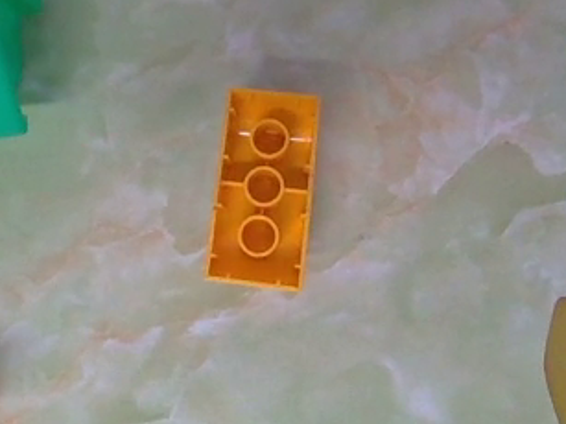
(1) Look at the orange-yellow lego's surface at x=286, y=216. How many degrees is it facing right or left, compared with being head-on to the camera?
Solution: 0°.
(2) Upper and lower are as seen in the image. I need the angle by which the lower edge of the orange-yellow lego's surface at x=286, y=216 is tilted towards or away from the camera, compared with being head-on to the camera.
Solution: Towards the camera by 7°.
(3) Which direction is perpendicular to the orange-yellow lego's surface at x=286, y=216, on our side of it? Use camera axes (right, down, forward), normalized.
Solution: [-0.01, -0.12, -0.99]
